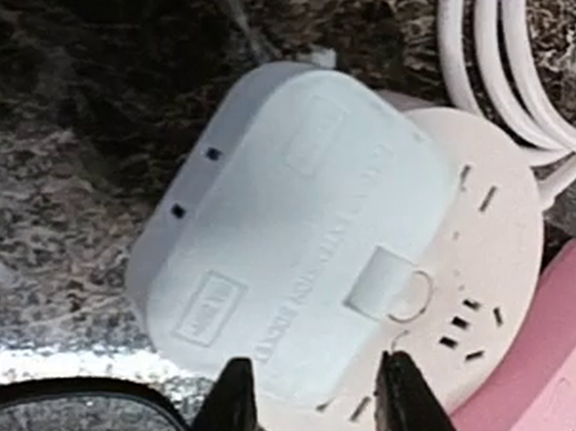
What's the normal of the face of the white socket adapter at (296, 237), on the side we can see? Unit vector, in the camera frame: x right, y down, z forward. x=0.47, y=0.31, z=-0.83
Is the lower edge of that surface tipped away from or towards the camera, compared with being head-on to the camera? Away.
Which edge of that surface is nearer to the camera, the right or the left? Left.
